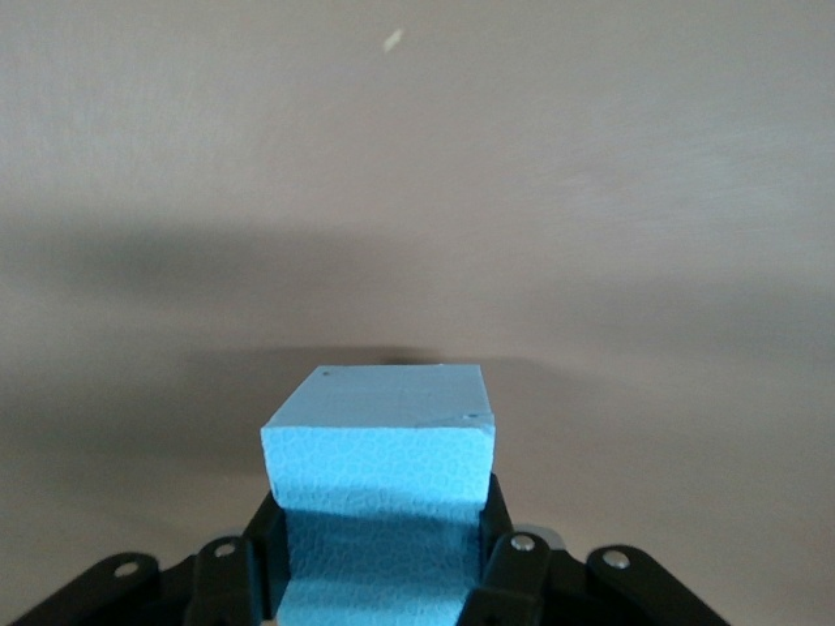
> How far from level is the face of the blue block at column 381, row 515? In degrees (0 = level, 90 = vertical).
3°
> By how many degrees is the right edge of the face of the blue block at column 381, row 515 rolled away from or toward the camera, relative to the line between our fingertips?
toward the camera by 3°
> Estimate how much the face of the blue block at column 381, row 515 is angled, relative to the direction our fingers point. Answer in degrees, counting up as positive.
-8
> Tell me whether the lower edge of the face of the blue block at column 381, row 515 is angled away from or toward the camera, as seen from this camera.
away from the camera
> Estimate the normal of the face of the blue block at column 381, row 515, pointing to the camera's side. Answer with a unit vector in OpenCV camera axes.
[-0.04, 0.25, -0.97]
